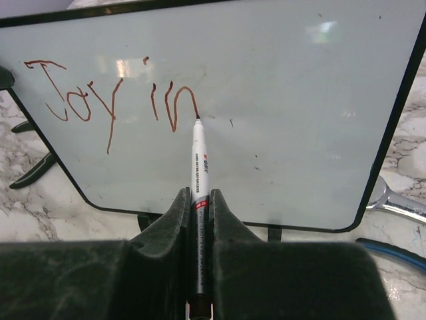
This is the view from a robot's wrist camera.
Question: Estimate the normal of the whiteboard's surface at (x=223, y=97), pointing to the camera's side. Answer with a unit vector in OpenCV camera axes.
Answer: (-0.23, 0.66, -0.72)

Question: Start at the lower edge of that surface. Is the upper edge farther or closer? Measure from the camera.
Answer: closer

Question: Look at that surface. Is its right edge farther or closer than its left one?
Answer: closer

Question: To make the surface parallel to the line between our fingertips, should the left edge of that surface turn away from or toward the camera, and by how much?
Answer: turn it 13° toward the camera

